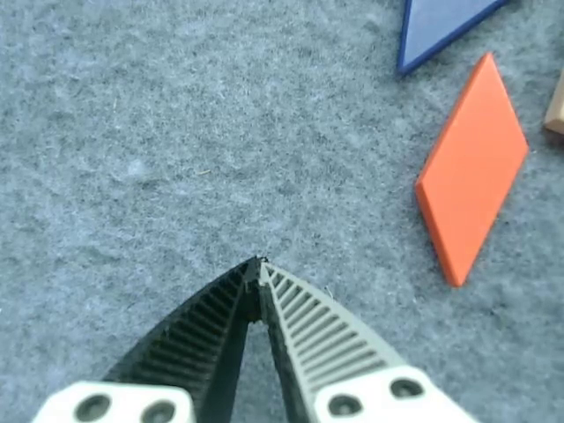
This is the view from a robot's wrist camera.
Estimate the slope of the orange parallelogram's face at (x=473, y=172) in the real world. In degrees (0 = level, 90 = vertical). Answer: 0 degrees.
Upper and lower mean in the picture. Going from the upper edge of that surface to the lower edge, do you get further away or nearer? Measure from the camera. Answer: Nearer.
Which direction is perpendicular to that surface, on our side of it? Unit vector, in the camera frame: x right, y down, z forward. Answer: [-0.05, -0.08, -1.00]
